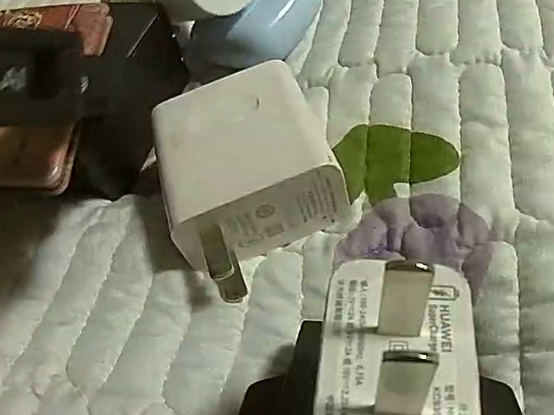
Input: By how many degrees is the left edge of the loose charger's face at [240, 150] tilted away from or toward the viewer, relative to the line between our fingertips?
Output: 2 degrees away from the viewer
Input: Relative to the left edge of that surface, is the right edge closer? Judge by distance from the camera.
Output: yes
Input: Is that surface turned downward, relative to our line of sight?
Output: no
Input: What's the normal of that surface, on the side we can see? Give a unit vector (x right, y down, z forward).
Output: [-0.18, -0.57, -0.80]
